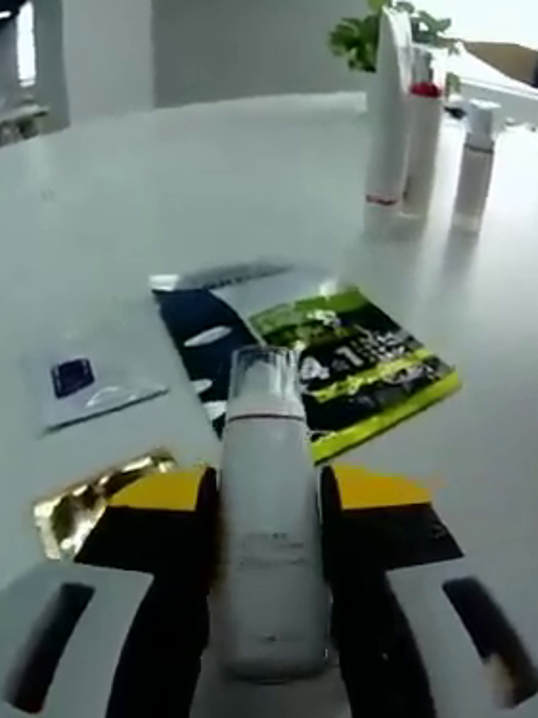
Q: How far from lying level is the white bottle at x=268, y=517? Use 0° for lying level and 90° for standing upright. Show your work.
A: Ends: lower x=272, y=681; upper x=263, y=347
Axis, upper to lower (right, down, forward): [0.03, 0.78, -0.63]
Up: [0.01, -0.74, -0.67]
Result: 9°.
